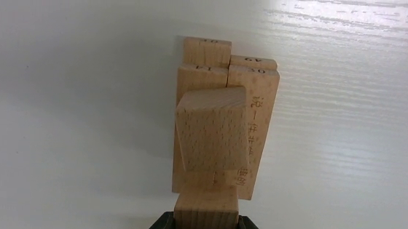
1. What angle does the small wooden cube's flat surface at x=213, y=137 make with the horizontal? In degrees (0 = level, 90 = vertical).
4 degrees
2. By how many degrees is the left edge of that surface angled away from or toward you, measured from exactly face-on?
3 degrees away
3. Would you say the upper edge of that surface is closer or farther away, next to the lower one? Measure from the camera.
Closer
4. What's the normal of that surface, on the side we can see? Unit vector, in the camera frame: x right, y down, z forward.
(-0.07, 0.29, -0.95)
